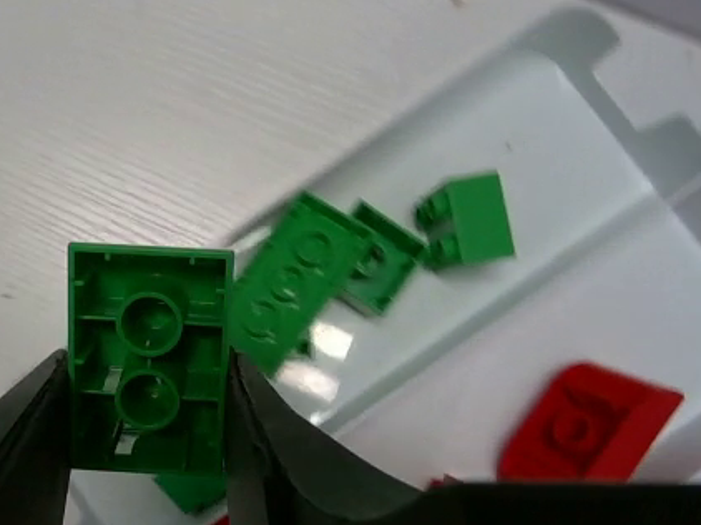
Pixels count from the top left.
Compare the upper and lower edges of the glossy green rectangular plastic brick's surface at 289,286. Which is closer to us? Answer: The lower edge
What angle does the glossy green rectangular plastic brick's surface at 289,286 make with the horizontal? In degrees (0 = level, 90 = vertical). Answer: 8°
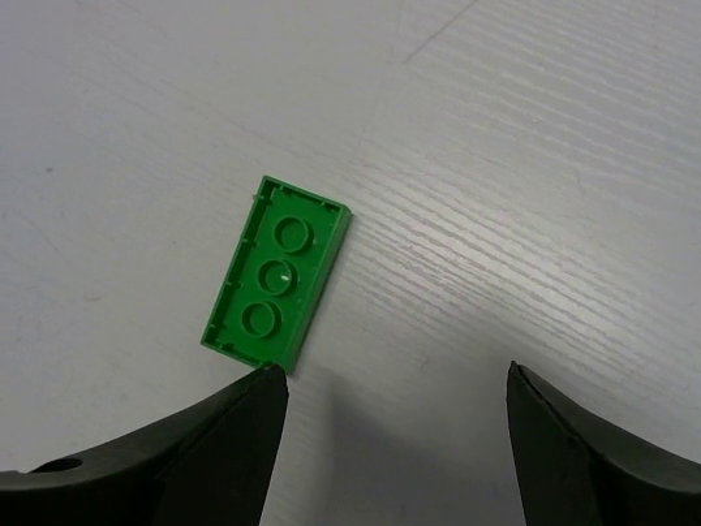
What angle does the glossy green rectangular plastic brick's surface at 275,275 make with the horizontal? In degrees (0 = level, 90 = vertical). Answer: 1°
